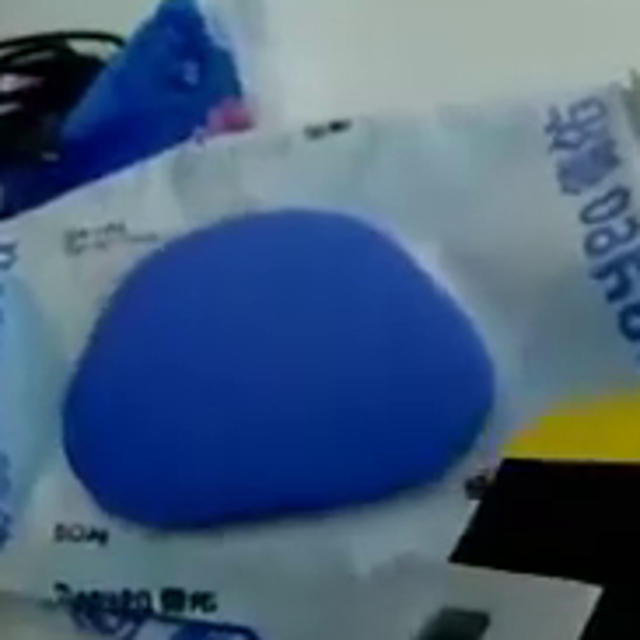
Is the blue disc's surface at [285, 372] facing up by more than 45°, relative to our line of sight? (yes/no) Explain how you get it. Normal (right, down, forward): (-0.40, -0.45, -0.80)
Result: no
